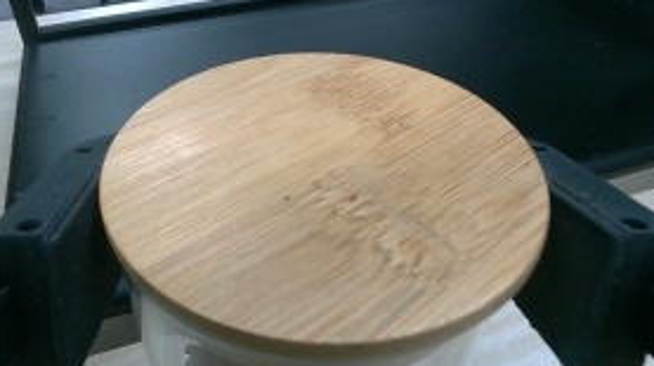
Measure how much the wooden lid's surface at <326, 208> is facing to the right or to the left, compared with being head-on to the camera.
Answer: Right by 3°.
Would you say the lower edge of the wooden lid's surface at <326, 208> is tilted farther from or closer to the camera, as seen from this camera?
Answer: Closer.
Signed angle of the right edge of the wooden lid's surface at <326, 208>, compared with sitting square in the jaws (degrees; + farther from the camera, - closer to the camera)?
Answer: -2
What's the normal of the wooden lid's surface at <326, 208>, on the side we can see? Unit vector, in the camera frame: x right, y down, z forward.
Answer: x=0.04, y=-0.74, z=-0.67
